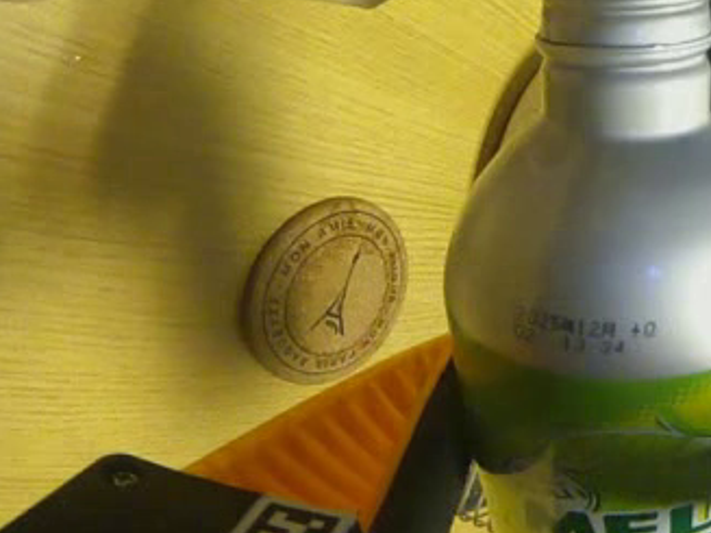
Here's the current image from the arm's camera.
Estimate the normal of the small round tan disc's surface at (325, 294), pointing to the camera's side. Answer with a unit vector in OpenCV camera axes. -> (0.68, 0.31, -0.67)
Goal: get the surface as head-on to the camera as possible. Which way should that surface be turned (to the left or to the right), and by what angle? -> turn it 44 degrees to the left
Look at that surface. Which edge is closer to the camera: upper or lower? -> the upper edge
